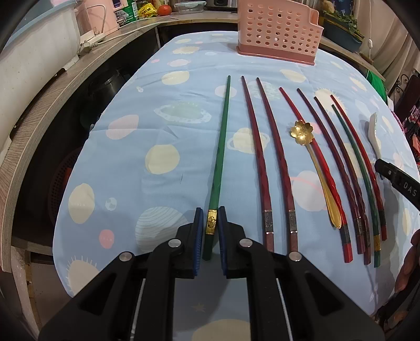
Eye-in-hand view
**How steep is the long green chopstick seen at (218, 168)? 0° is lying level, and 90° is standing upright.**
1 deg

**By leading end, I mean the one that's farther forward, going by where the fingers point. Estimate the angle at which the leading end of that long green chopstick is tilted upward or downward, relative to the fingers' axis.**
upward by 47 deg

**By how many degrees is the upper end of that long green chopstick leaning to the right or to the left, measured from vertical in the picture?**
to the right by 7 deg

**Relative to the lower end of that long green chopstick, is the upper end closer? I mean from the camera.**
no

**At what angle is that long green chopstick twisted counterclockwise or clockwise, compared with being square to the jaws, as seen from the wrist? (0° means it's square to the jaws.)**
clockwise by 10 deg

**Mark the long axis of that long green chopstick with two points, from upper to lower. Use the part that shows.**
(229, 75) and (206, 260)

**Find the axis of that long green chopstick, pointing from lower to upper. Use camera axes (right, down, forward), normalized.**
(0.13, -0.88, 0.46)

